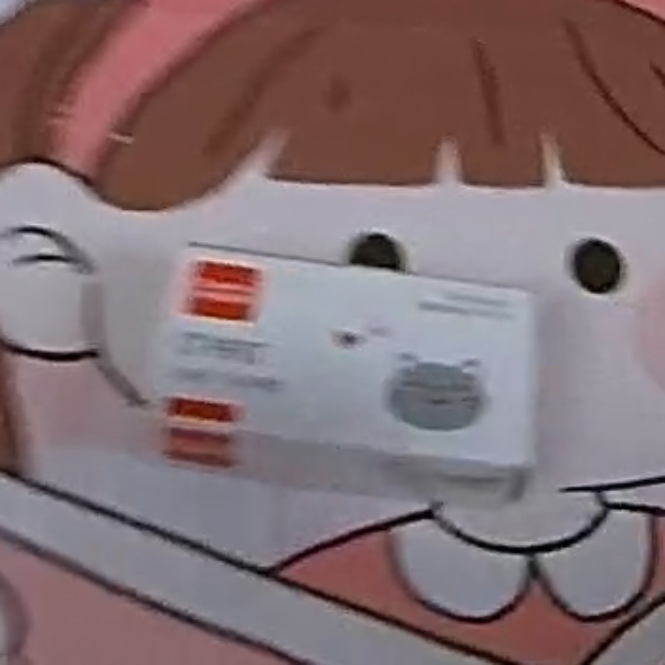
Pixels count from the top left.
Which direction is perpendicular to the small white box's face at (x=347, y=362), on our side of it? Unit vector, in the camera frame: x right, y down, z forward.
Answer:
(0.06, -0.52, -0.85)
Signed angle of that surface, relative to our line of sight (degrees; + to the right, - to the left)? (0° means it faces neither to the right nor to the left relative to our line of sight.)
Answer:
4
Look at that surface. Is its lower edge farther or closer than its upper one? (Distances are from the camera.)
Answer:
closer
